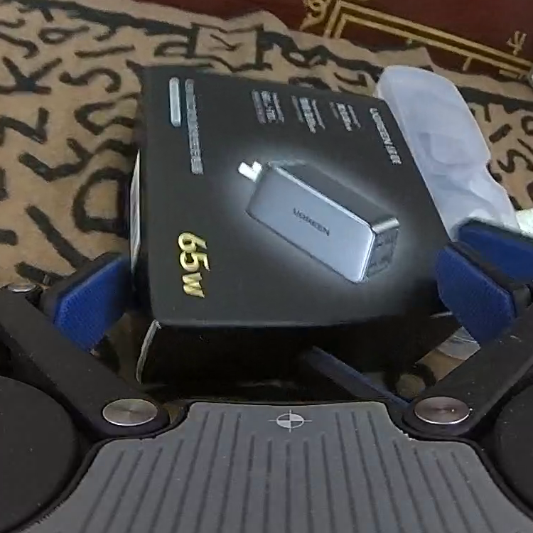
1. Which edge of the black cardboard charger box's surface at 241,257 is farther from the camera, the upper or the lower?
upper
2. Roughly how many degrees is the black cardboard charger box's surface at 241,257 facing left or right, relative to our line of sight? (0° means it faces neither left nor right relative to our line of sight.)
right by 16 degrees
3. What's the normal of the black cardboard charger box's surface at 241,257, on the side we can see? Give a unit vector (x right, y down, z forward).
(0.27, -0.51, -0.81)
